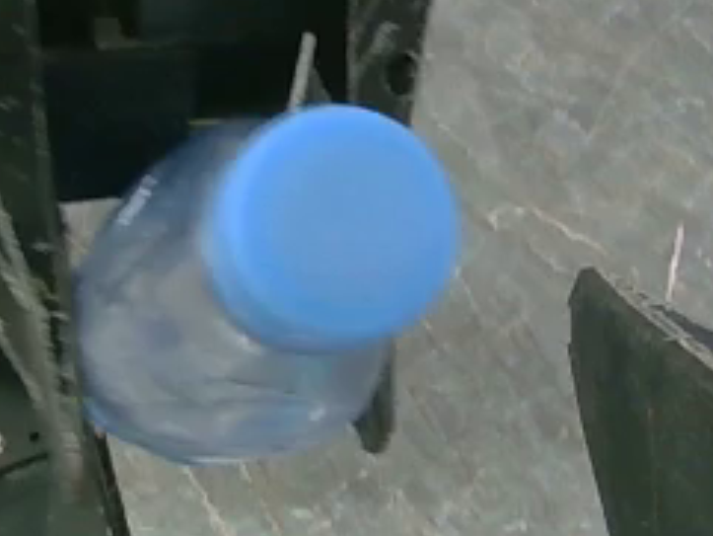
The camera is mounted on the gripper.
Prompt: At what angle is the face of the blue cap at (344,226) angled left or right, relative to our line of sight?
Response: 14 degrees right.

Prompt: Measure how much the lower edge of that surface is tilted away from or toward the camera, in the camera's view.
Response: 7 degrees toward the camera.

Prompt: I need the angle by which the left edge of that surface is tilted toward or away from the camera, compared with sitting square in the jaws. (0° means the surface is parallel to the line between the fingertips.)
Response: 9 degrees toward the camera.

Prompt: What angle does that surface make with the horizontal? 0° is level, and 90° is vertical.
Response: 32 degrees.

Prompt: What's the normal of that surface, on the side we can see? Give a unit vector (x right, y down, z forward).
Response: x=0.25, y=-0.08, z=-0.97

